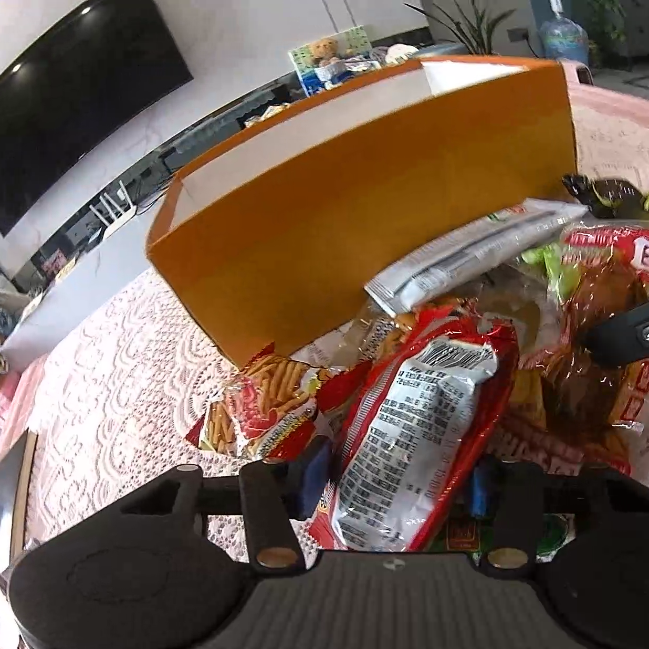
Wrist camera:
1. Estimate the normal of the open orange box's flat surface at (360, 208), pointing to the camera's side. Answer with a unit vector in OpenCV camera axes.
[0.26, 0.55, -0.79]
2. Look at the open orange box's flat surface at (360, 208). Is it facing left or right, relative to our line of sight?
right
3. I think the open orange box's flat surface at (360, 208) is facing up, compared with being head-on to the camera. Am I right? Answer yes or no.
no
